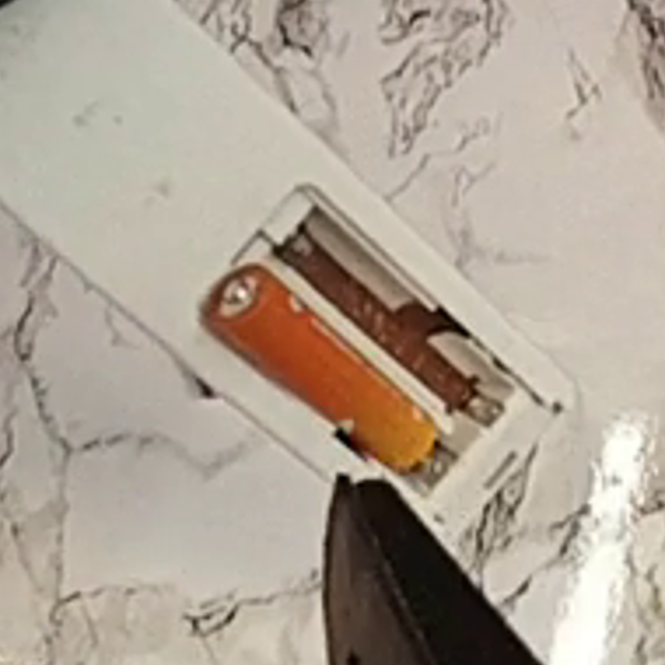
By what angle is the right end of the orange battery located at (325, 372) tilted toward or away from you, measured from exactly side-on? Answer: 33° away.
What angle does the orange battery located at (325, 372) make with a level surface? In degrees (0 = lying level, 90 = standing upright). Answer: 37°.
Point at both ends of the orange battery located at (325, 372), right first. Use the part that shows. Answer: (430, 462) and (221, 281)
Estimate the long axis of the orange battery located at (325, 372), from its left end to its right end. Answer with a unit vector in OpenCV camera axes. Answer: (0.63, 0.57, 0.52)
